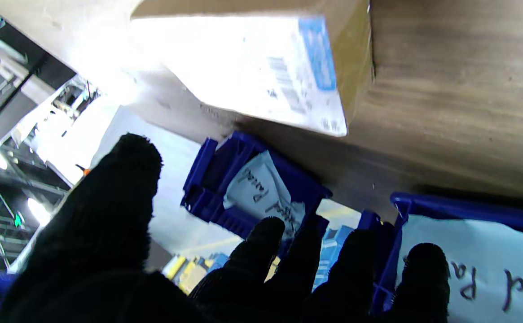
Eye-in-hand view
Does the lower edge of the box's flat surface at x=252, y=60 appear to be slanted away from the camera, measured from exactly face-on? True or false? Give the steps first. Normal (right, down, forward): (-0.49, 0.83, -0.27)
Result: True.
